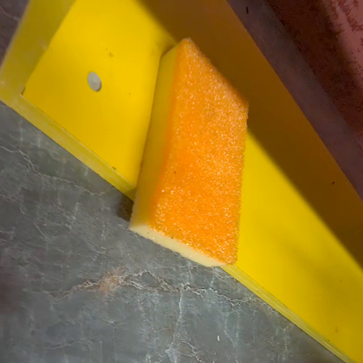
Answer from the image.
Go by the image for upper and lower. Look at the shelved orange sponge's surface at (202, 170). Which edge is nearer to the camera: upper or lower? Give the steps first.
Normal (right, down, forward): x=0.76, y=-0.24, z=-0.61
Result: Lower.

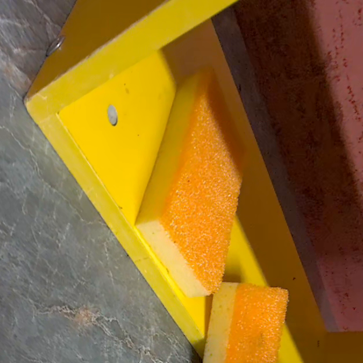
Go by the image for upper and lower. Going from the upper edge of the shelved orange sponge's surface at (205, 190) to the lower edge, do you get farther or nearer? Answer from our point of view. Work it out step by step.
Normal (right, down, forward): x=0.87, y=-0.24, z=-0.42
Result: Nearer.

